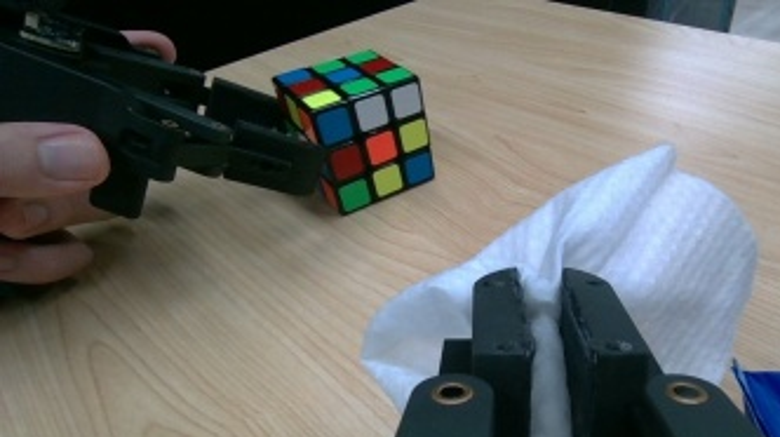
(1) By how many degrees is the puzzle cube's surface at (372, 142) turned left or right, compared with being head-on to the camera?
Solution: Right by 27 deg.
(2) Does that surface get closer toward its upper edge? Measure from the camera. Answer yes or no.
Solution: Yes.
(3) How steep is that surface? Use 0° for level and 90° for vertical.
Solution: 89 deg.
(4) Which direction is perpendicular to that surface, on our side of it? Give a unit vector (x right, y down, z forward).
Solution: [0.45, 0.45, -0.77]
